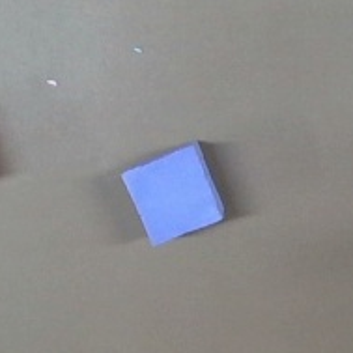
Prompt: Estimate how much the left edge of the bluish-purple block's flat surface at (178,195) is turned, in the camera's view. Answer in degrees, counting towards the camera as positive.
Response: -4

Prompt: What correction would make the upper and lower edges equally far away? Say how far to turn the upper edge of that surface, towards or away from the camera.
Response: Turn it 7° away from the camera.

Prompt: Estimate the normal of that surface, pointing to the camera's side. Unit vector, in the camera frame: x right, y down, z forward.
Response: x=-0.07, y=0.10, z=-0.99

